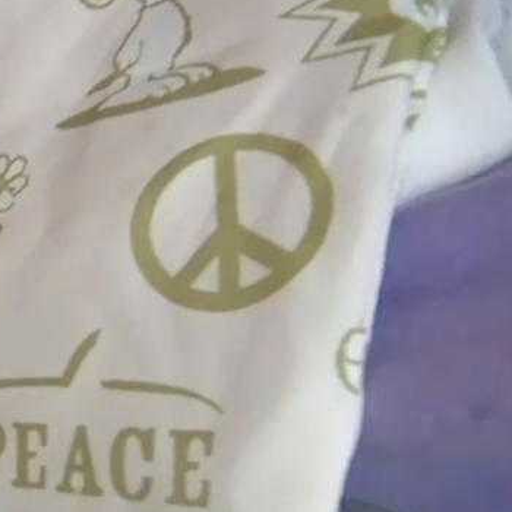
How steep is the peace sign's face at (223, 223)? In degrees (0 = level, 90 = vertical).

35 degrees

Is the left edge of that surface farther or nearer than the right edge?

farther

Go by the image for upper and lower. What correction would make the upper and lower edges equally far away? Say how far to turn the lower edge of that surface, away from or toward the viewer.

turn it 28 degrees away from the viewer

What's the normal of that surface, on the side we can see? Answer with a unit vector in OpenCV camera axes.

(-0.27, -0.43, -0.86)

